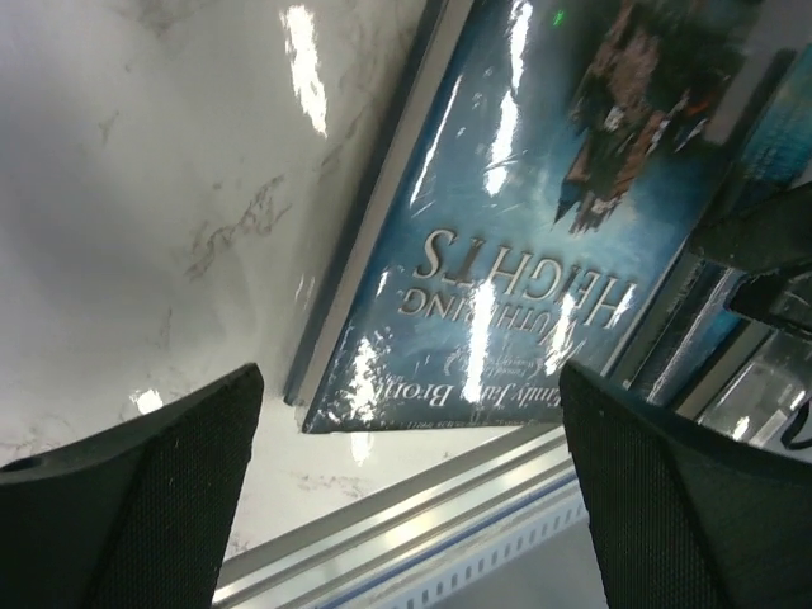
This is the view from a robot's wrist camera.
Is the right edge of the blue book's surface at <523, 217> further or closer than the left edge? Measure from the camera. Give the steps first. Normal (right, down, forward): x=0.44, y=0.50, z=-0.74
Result: Further
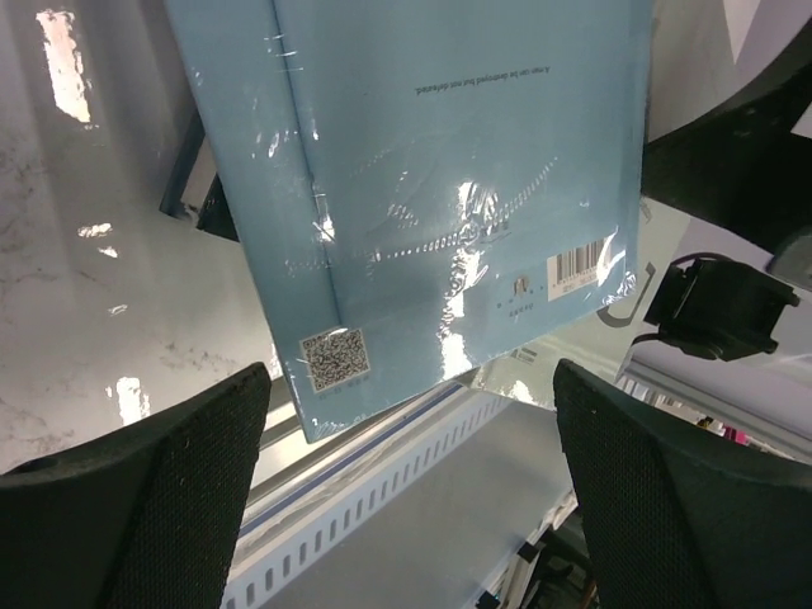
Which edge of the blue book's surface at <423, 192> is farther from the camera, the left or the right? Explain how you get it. Normal (right, down, forward): x=0.47, y=0.36, z=-0.81
Result: Right
